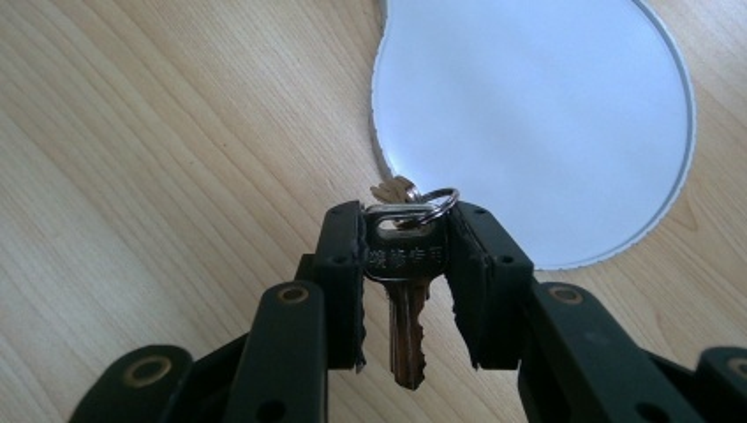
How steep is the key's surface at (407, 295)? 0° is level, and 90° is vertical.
6 degrees
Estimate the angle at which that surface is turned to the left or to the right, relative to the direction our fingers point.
to the right by 2 degrees
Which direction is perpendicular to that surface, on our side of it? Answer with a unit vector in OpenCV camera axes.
[0.04, 0.00, -1.00]
